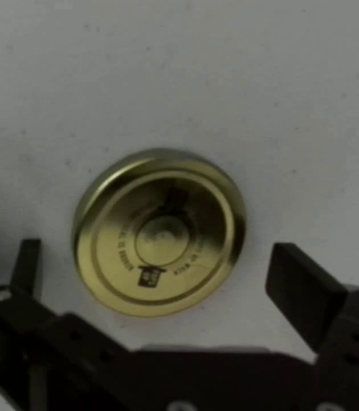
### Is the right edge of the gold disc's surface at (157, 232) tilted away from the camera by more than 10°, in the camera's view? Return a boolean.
True

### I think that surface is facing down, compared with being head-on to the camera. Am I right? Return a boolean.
True

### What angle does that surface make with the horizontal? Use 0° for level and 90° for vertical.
0°

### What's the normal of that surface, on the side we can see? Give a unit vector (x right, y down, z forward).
x=0.35, y=0.35, z=-0.87

